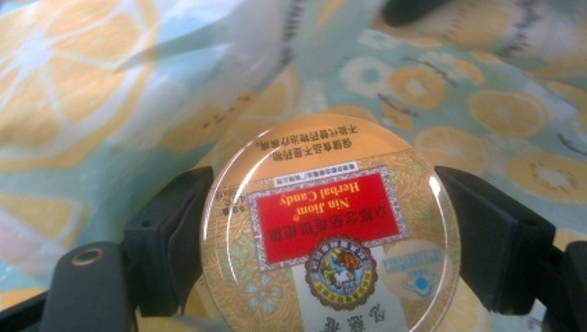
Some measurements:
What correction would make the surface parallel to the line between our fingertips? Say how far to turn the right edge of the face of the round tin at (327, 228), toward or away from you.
turn it 2° toward me
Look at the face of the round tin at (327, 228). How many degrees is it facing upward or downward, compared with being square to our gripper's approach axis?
35° upward
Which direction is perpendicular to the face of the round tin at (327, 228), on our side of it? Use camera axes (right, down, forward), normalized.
x=0.04, y=-0.29, z=-0.96
